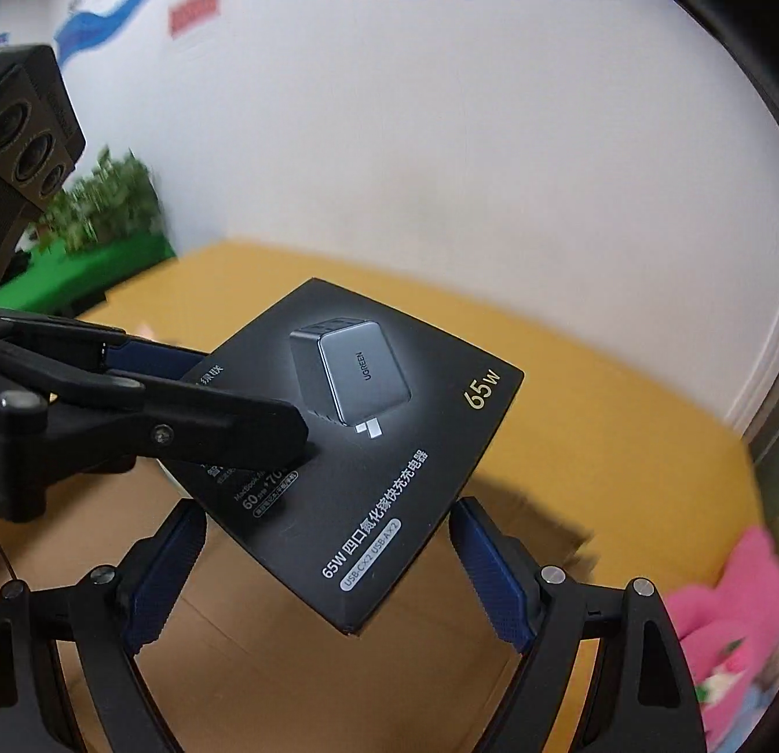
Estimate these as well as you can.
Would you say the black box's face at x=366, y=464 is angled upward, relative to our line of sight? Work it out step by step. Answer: Normal (right, down, forward): (0.17, -0.61, -0.77)
Result: Yes
